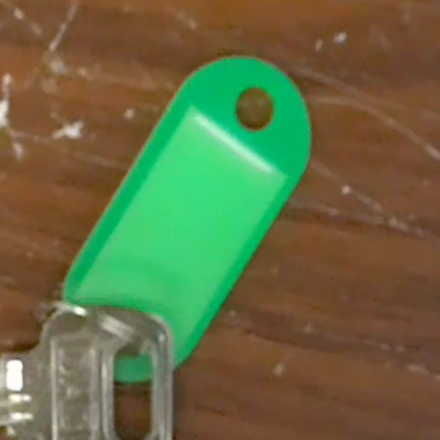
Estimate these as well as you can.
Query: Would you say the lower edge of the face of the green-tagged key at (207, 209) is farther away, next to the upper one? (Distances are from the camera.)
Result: No
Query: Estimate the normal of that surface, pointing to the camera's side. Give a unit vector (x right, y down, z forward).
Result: [0.19, -0.19, -0.96]
